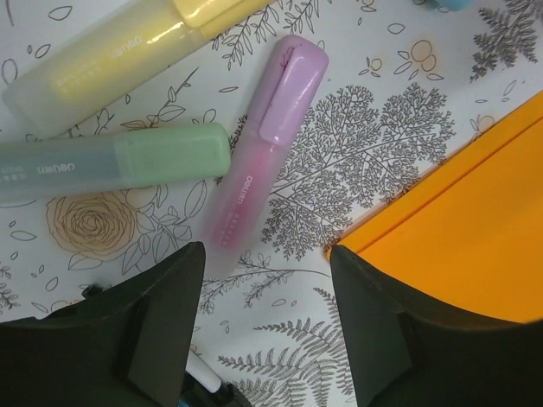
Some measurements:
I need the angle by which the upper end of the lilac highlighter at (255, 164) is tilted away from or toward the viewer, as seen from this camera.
12° toward the viewer.
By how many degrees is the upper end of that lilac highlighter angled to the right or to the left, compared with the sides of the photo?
23° to the right.
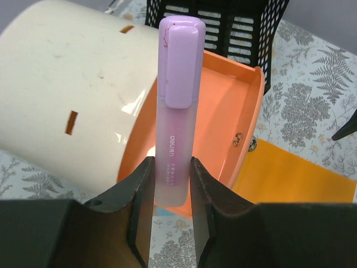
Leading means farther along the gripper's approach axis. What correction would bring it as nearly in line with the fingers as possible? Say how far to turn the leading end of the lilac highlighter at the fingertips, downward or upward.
Turn it 65° downward.
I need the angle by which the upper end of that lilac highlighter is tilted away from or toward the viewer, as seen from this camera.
24° toward the viewer.
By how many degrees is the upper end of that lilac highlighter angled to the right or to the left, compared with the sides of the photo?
4° to the right.
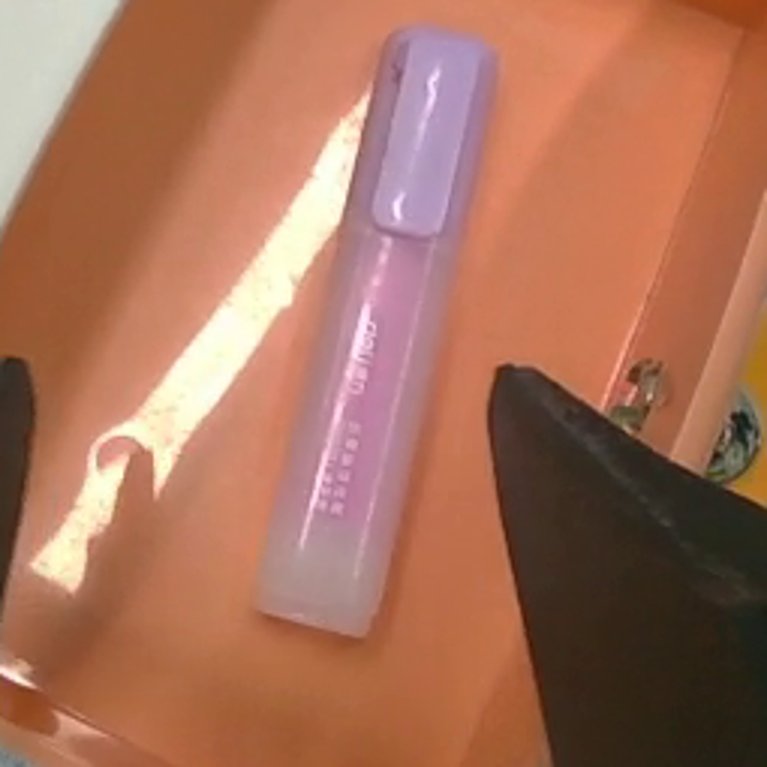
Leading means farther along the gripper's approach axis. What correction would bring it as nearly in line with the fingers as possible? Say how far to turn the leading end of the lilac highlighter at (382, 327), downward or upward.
Turn it 27° downward.
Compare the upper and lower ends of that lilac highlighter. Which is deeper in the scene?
The upper end.
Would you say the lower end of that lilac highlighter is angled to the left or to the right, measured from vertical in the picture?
To the left.
